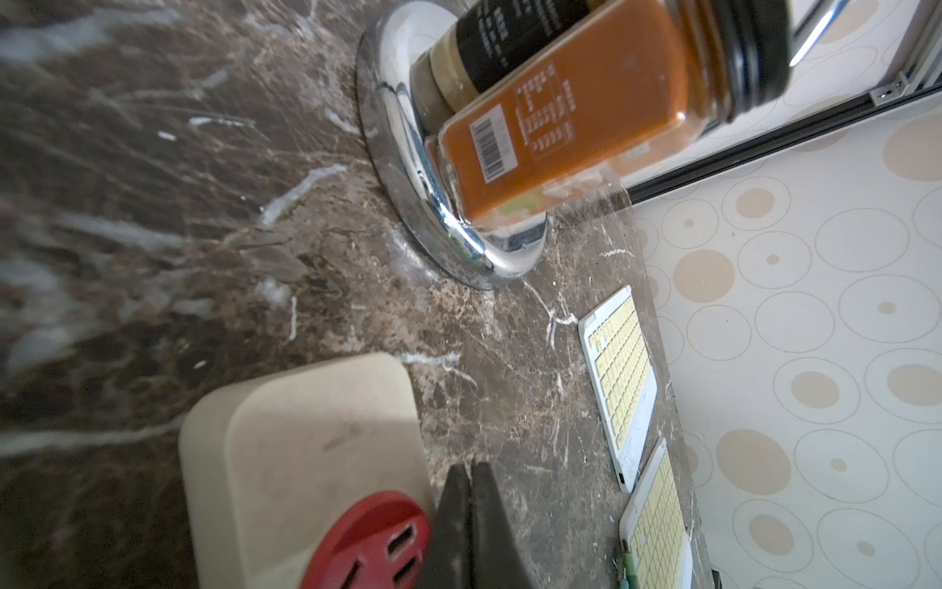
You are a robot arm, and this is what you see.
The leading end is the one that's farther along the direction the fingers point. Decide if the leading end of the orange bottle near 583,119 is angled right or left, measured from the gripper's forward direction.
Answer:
Left
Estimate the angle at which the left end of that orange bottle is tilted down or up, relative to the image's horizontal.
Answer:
27 degrees down
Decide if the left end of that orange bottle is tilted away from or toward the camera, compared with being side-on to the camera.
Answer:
Away
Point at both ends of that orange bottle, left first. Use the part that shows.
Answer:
449,187 and 788,15
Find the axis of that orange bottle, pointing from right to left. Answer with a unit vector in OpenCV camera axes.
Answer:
(-0.82, 0.21, 0.53)
